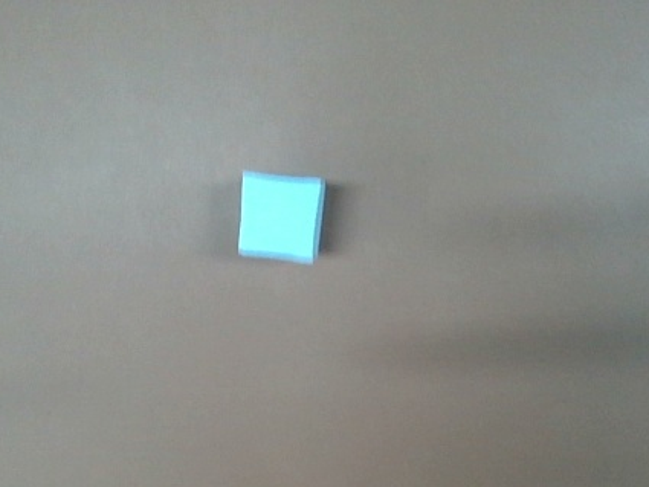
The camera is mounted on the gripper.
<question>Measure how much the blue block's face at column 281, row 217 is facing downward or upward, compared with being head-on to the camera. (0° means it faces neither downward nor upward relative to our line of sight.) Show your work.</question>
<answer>Normal (right, down, forward): (-0.01, 0.10, -1.00)
Result: 3 degrees downward</answer>
